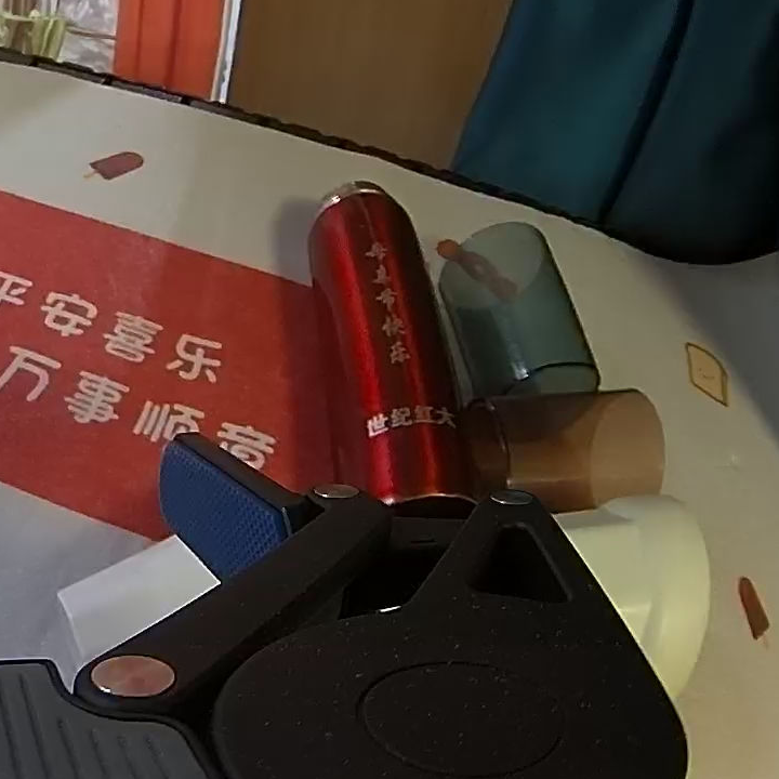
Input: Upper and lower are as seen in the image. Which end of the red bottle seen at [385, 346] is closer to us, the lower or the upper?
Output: the lower end
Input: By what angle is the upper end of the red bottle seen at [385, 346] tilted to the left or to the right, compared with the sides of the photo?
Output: to the left by 9°
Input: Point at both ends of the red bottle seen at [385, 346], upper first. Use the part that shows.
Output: [353, 183] and [405, 511]
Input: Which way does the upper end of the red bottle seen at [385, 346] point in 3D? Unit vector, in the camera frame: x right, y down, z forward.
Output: [-0.13, -0.79, 0.60]
